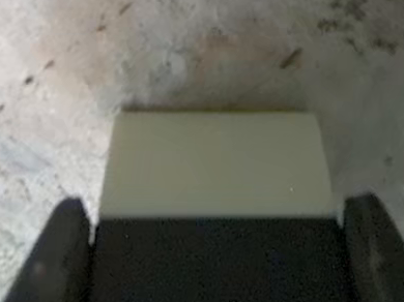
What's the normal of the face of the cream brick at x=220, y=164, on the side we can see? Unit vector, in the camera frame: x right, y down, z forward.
x=0.03, y=-0.77, z=-0.63
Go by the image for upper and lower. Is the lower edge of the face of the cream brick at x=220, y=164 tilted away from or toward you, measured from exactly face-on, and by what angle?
50 deg toward me.
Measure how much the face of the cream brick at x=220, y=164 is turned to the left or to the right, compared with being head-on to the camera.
4 deg to the right.
